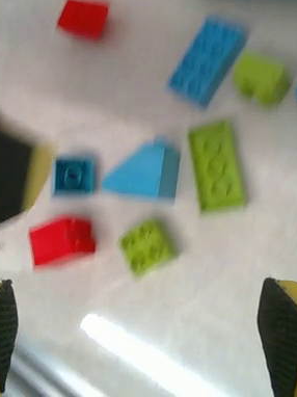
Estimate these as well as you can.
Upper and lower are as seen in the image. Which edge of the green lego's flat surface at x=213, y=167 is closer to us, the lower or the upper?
Lower.
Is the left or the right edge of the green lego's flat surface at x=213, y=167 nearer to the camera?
Right.
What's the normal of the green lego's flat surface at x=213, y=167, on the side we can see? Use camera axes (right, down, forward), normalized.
(-0.42, -0.12, -0.90)
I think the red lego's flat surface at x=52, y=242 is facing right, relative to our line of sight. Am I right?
No.
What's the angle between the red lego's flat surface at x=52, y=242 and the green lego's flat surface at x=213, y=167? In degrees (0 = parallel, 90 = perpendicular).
1°.
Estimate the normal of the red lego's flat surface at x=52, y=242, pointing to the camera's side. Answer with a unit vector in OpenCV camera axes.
(-0.43, -0.12, -0.90)
